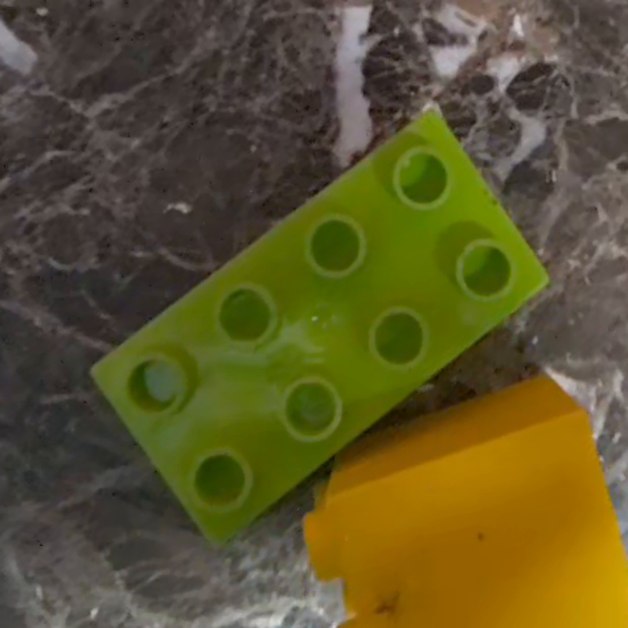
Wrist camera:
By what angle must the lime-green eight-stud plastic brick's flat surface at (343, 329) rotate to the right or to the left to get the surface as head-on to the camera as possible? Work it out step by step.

Normal (right, down, forward): [-0.09, 0.09, -0.99]
Result: Turn it to the right by 3 deg.

